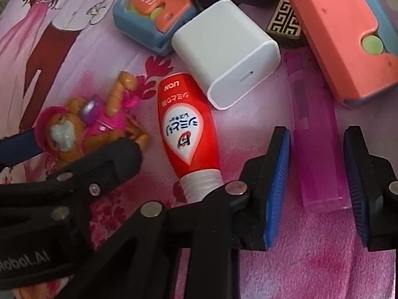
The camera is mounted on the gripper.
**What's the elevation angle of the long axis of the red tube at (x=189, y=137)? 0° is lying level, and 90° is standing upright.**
1 degree

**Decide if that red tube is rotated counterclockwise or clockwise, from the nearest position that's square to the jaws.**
counterclockwise

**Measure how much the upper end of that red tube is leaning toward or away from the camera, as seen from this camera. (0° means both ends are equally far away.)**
away by 23 degrees

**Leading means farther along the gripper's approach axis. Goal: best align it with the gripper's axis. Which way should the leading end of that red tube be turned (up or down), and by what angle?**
turn it down by 44 degrees

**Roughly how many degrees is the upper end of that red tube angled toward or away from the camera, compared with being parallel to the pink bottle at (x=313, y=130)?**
away by 2 degrees

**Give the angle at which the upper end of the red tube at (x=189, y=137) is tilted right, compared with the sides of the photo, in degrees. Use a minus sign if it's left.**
-12

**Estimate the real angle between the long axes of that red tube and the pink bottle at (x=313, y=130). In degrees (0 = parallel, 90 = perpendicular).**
13 degrees

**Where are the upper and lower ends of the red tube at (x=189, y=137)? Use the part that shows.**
(x=178, y=73) and (x=204, y=200)

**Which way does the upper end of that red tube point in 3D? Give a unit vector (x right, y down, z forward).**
x=-0.20, y=-0.92, z=0.32

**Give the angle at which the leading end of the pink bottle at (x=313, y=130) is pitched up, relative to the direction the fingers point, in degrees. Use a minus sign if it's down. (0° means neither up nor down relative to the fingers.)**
41

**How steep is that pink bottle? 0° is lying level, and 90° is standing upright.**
3 degrees

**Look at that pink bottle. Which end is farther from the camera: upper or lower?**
upper

